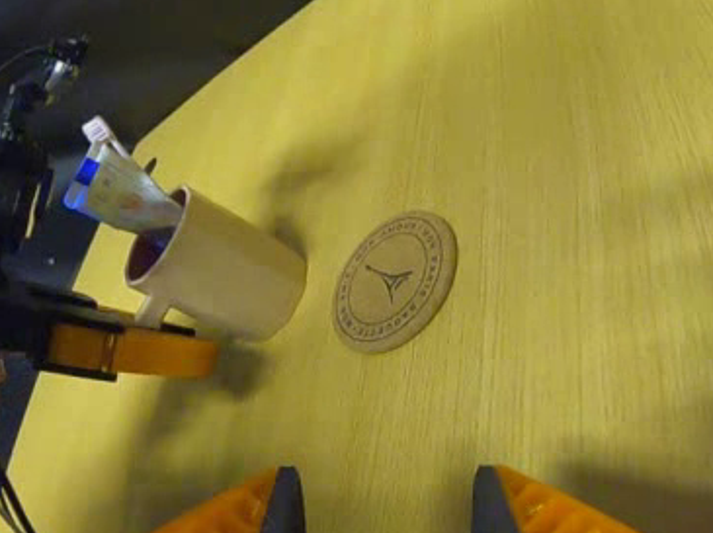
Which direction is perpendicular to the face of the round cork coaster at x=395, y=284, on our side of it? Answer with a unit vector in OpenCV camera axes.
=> (-0.73, -0.42, -0.54)
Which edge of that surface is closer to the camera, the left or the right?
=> right
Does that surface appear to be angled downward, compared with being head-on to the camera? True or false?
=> false
